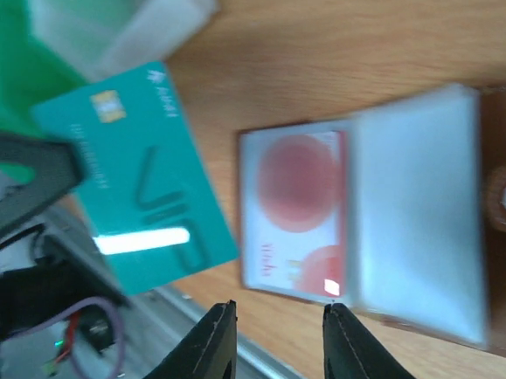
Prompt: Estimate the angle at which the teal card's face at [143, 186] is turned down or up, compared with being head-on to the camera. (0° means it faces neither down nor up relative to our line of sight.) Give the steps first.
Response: Normal (right, down, forward): x=-0.05, y=0.05, z=-1.00
Result: 3° down.

